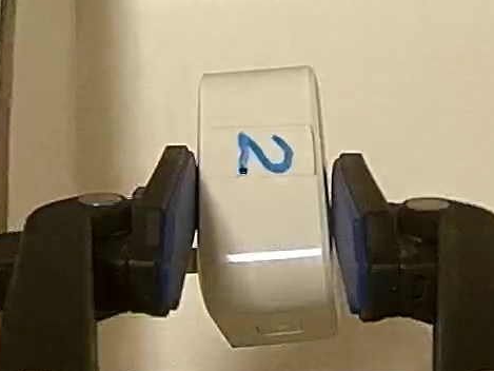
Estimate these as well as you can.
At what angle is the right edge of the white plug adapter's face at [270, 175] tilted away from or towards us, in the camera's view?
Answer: 3 degrees towards
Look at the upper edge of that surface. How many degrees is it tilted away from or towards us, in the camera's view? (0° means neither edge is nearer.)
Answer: 27 degrees away
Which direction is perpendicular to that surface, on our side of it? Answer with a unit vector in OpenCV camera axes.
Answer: (-0.08, -0.45, -0.89)
